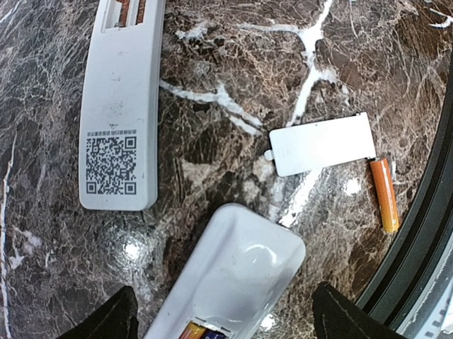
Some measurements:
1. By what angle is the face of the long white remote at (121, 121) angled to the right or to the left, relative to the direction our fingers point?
to the right by 2 deg
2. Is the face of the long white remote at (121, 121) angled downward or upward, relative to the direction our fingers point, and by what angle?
upward by 25 deg
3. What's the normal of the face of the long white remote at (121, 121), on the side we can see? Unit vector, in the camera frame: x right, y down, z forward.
(0.04, -0.02, -1.00)
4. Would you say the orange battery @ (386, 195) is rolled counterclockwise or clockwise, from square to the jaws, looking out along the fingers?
counterclockwise
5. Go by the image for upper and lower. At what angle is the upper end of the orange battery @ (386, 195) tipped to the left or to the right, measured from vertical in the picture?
to the left by 11 deg
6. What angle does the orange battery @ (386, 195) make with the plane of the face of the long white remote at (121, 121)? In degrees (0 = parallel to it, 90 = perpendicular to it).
1 deg
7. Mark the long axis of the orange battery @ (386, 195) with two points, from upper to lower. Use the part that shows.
(377, 158) and (392, 232)
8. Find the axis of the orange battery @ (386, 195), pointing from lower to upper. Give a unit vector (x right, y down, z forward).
(-0.30, -0.95, 0.03)
